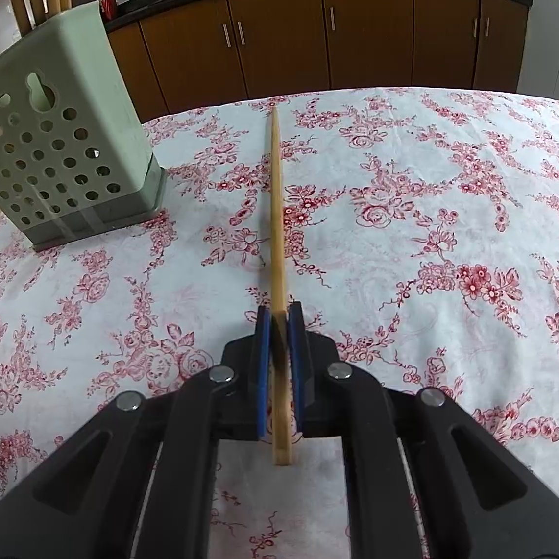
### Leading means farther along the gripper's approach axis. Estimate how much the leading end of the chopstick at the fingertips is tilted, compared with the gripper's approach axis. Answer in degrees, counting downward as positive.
-34

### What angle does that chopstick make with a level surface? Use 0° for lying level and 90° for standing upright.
1 degree

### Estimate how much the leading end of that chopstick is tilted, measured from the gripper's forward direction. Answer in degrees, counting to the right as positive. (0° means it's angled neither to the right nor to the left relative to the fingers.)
-2

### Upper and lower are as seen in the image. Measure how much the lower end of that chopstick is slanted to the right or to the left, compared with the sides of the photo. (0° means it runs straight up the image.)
2 degrees right

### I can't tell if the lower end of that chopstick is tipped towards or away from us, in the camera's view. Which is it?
towards

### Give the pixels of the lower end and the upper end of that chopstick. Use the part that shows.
(283,465) and (274,107)

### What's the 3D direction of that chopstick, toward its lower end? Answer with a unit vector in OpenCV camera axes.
(0.02, 0.82, -0.57)

